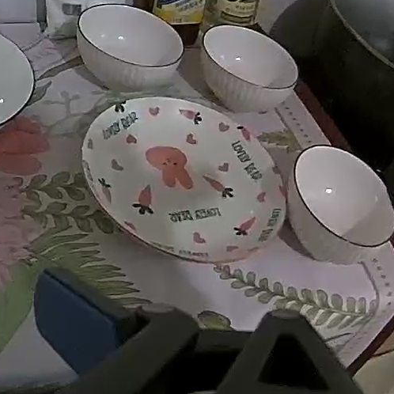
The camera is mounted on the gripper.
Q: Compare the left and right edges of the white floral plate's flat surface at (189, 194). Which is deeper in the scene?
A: right
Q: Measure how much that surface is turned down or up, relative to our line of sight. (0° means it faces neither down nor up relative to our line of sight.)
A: up by 43 degrees
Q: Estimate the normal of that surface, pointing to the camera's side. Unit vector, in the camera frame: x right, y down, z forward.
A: [0.32, -0.65, -0.69]
